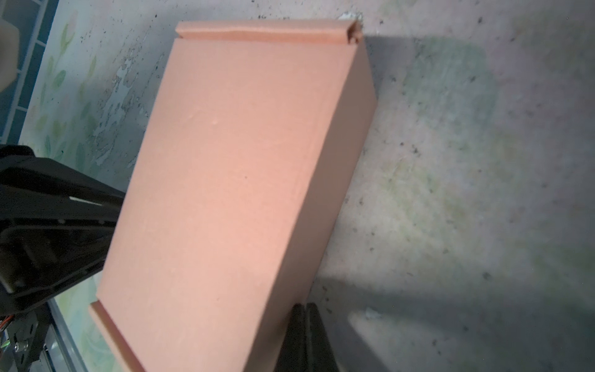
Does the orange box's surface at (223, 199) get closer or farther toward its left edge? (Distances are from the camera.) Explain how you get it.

Normal (right, down, forward): (-0.46, -0.17, -0.87)
Result: farther

